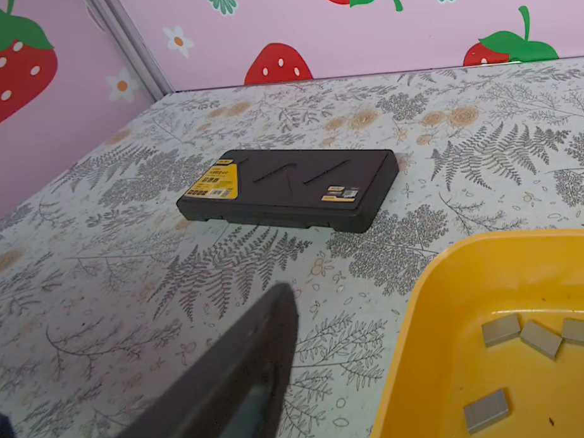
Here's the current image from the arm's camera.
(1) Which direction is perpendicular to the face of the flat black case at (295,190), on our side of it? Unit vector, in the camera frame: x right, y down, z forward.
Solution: (-0.43, -0.68, -0.59)
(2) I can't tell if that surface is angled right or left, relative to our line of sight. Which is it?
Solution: Left
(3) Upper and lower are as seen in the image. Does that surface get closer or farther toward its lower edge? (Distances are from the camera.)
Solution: Closer
